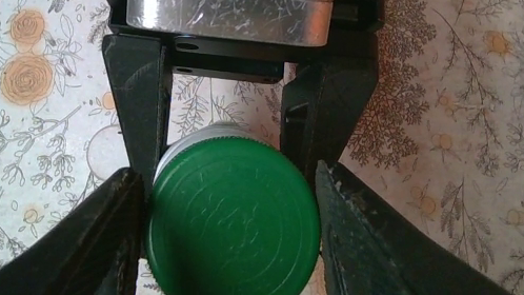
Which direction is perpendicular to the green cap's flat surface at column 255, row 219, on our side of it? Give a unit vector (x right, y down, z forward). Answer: x=0.23, y=0.11, z=-0.97
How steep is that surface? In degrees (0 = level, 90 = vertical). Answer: 10°
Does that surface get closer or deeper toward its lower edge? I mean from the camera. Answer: deeper
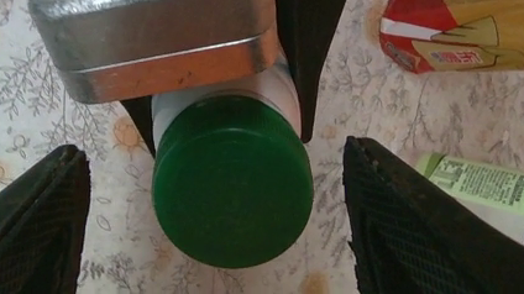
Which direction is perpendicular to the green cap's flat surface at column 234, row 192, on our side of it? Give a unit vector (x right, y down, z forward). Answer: x=0.09, y=0.46, z=-0.88
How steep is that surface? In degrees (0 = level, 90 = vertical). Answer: 33°
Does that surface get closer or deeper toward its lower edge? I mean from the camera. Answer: deeper
